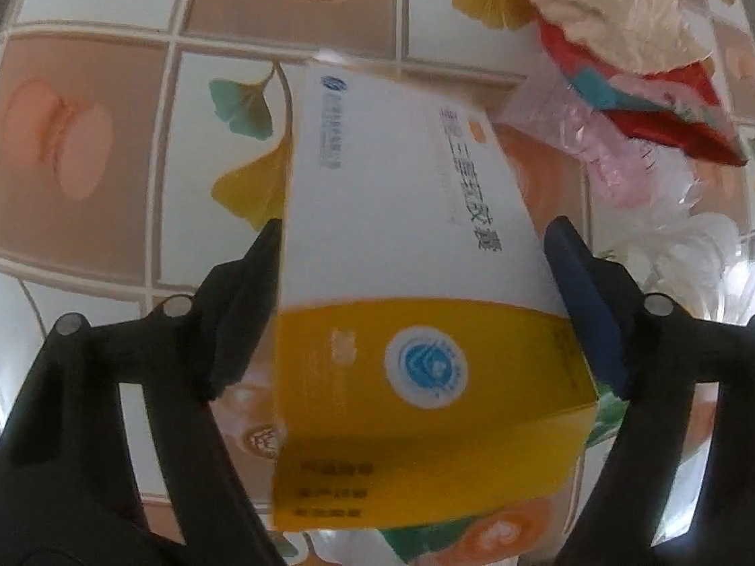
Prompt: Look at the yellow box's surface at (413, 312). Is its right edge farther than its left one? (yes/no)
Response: yes

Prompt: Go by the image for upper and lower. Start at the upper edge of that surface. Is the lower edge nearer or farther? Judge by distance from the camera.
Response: nearer

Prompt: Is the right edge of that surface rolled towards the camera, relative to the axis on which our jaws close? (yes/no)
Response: no

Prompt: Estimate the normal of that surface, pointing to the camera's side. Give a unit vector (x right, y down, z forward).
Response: x=0.21, y=-0.52, z=-0.83

